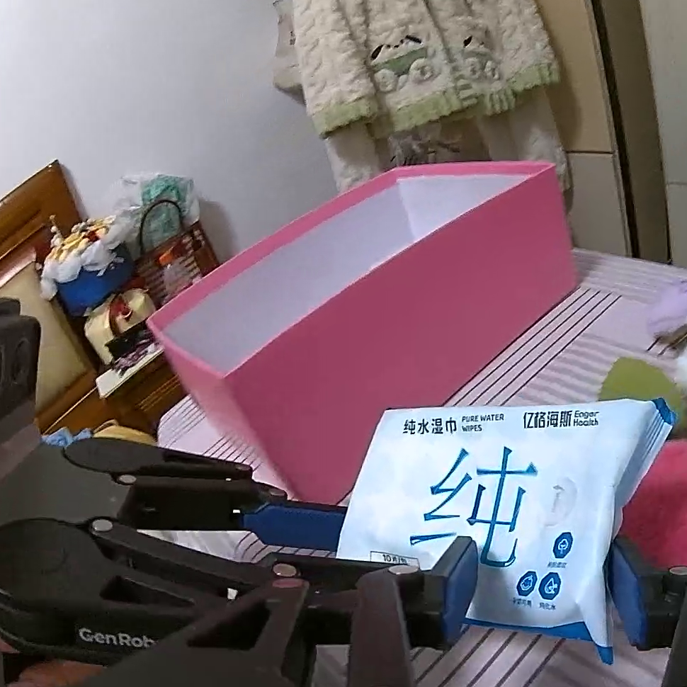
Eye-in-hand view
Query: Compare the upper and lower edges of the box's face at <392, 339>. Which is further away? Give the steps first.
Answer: Normal (right, down, forward): x=0.54, y=0.19, z=-0.82
Result: lower
